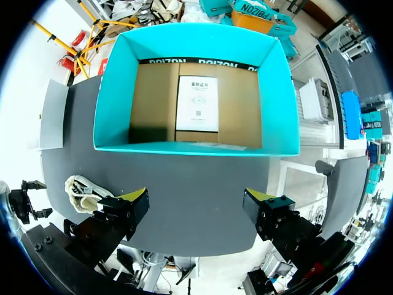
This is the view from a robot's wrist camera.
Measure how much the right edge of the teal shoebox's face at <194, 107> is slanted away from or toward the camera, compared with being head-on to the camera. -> 1° toward the camera
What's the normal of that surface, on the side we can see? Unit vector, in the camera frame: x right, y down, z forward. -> [0.00, 0.02, -1.00]
